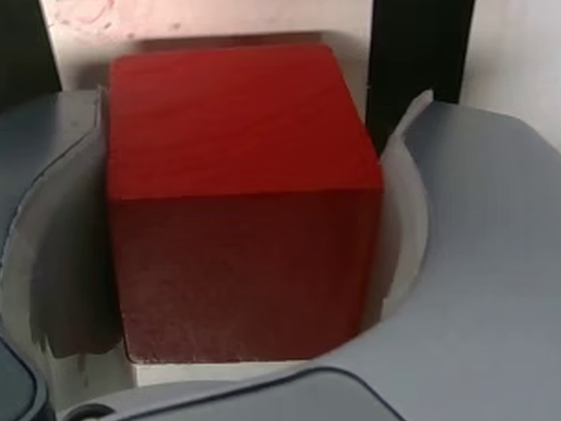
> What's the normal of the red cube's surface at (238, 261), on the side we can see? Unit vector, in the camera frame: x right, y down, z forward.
x=0.12, y=0.61, z=-0.78
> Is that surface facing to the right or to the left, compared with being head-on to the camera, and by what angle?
To the right by 5°.
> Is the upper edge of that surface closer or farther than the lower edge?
Closer.
